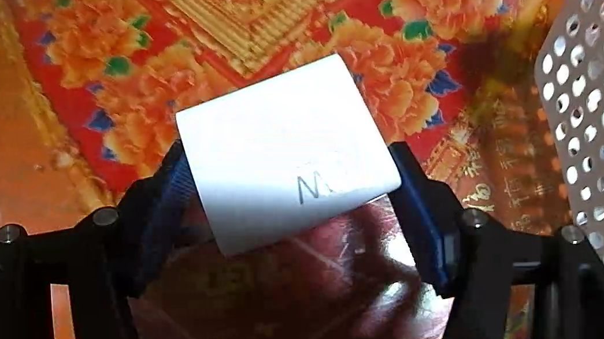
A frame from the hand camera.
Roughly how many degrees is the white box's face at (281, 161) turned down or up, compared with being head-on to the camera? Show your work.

Normal (right, down, forward): x=0.00, y=-0.19, z=-0.98
Result: up by 12°

